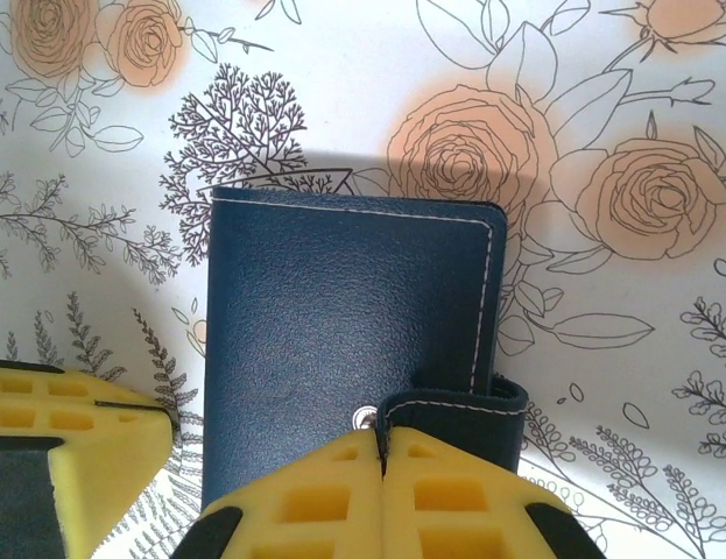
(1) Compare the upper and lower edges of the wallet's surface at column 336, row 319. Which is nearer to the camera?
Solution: the upper edge
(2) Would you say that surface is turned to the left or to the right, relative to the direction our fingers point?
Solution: to the left
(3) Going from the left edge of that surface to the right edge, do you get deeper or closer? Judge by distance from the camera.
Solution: closer
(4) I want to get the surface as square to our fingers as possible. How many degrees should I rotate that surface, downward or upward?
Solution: turn it downward by 19 degrees
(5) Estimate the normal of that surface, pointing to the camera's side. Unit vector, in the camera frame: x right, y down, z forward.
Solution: (-0.36, 0.10, -0.93)
